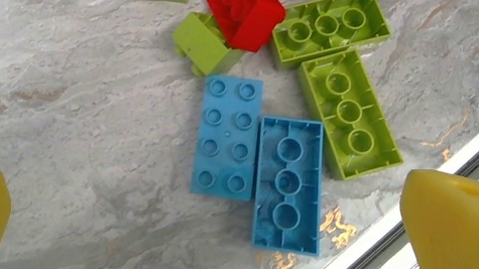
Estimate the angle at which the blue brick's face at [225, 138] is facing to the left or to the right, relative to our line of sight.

Left by 3°.

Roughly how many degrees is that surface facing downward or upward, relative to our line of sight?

Up by 7°.

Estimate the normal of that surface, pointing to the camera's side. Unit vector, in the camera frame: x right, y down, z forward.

(-0.02, -0.13, -0.99)

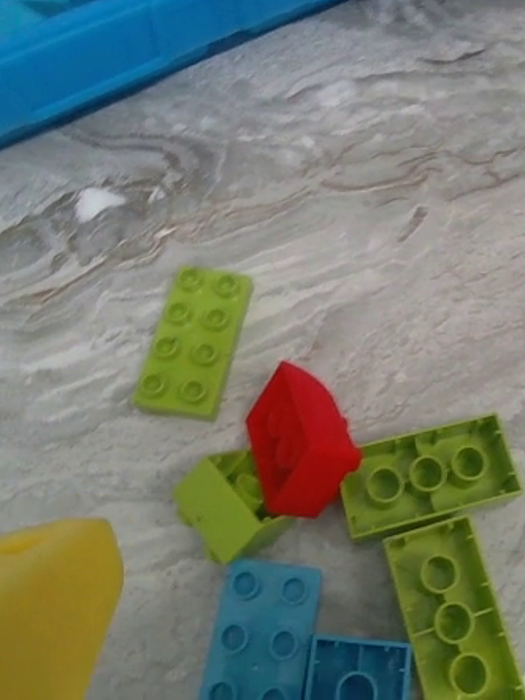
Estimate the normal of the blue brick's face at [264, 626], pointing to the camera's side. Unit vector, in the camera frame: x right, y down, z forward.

(-0.14, -0.42, -0.89)

